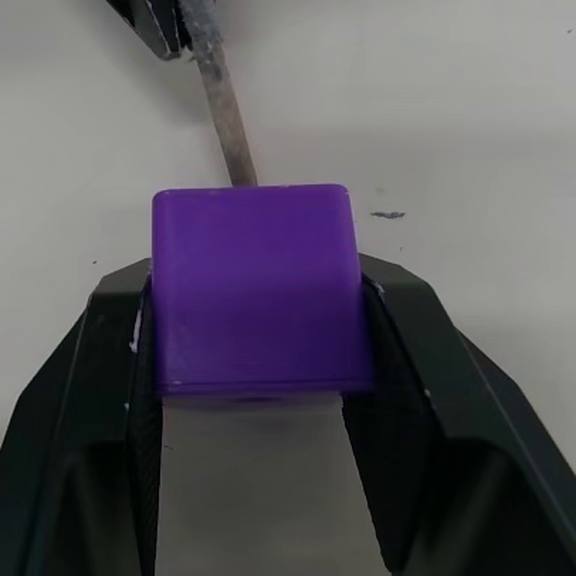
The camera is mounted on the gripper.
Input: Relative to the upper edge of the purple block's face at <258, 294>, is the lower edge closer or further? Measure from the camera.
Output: Closer.
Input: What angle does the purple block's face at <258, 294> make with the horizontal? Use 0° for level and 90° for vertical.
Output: 2°.
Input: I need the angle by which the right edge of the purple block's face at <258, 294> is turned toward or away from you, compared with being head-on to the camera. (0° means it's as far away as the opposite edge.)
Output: Away by 3°.
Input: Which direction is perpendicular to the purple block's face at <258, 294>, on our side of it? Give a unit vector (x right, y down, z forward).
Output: x=0.09, y=-0.26, z=-0.96
